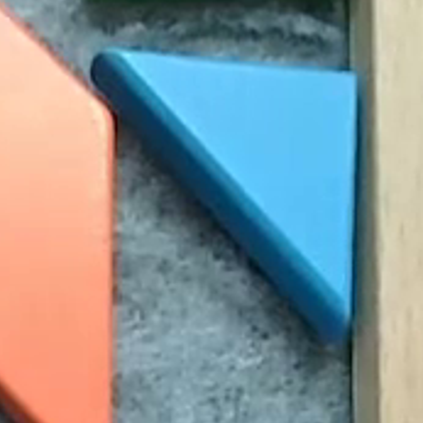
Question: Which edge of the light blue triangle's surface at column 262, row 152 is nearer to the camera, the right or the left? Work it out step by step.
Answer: Normal (right, down, forward): x=0.23, y=-0.42, z=-0.88
Result: the left edge

